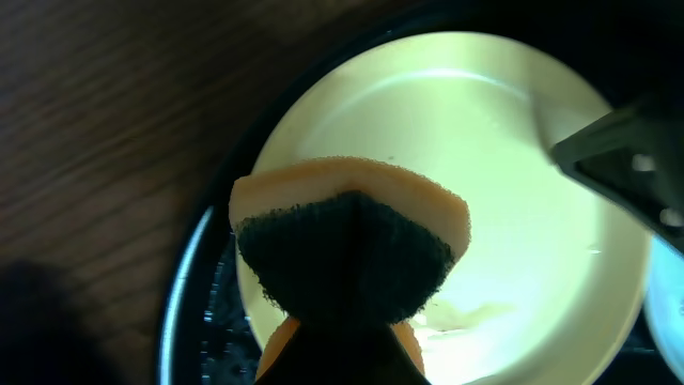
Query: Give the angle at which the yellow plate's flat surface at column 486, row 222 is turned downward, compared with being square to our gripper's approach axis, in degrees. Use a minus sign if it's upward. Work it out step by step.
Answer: Normal (right, down, forward): [0.06, 0.10, -0.99]
Fingers: [0.01, -0.44, 0.90]
Result: -21
